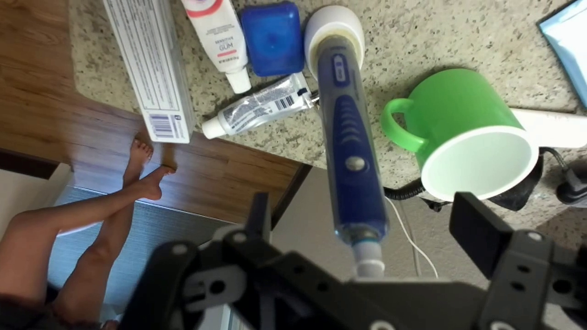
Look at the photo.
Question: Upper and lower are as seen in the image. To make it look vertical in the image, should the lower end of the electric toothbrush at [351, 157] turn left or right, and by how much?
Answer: Turn it left by 7°.

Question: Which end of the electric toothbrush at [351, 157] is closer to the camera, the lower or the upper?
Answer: Lower.

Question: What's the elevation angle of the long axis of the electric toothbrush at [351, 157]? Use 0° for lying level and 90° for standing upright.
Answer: 83°.

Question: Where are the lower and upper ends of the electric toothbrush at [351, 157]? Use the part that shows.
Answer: [367, 279] and [336, 35]

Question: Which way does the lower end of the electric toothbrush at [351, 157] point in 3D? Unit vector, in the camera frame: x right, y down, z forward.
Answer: (-0.01, 0.79, -0.61)

